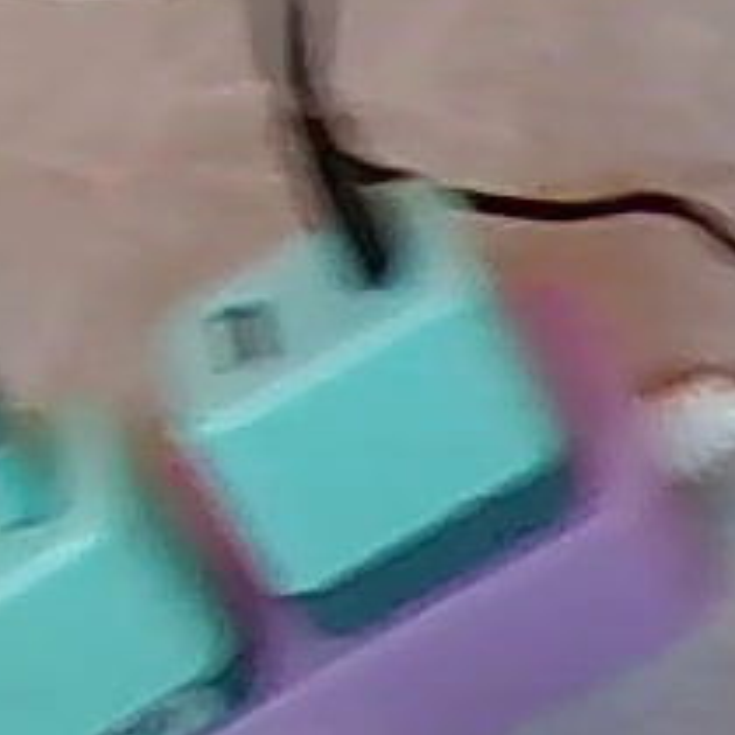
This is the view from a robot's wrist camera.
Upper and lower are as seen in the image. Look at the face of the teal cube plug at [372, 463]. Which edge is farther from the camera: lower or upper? Lower.
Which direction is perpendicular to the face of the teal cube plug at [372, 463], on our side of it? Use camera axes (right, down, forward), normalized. (0.24, 0.64, -0.73)
